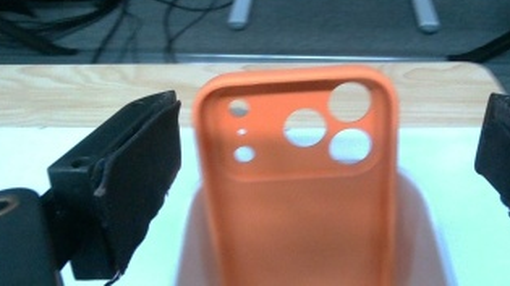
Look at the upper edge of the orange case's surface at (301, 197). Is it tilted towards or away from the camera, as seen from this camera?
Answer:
towards
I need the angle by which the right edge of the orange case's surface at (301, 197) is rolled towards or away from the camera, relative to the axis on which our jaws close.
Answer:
1 degree away
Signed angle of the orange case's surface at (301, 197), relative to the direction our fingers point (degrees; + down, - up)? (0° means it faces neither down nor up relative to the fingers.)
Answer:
0
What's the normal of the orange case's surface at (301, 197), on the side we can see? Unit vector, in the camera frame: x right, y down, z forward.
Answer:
[-0.07, 0.44, -0.90]
